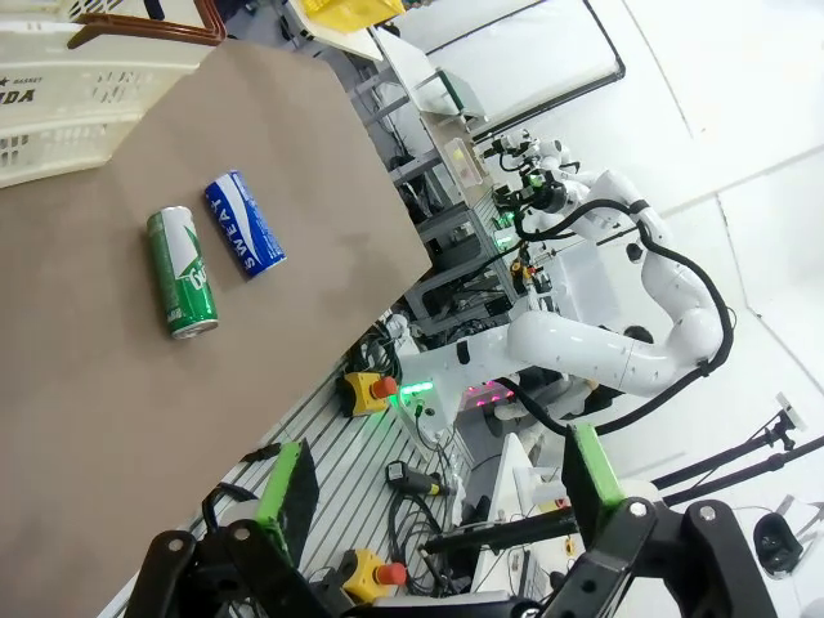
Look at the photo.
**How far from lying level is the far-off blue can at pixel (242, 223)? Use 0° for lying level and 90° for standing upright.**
1°

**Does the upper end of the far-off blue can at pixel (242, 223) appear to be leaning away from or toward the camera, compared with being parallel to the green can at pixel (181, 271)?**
Toward

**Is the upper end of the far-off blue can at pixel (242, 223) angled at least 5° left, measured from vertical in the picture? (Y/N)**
Y

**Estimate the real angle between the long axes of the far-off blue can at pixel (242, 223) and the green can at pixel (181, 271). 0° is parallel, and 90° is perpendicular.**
19°

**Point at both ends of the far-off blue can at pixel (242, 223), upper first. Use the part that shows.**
(218, 177) and (267, 269)

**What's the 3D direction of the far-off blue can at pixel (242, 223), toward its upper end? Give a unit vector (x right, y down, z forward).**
[-0.46, -0.86, -0.21]

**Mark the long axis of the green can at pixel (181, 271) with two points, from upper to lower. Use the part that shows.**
(167, 207) and (197, 335)

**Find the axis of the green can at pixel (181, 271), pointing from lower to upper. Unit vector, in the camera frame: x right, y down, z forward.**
[-0.33, -0.94, 0.08]

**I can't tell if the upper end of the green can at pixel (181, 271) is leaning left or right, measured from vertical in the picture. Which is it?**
Left

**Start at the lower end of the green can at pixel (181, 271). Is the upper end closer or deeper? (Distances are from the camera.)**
Deeper

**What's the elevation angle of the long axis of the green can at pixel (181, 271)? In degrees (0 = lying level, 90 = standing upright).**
0°

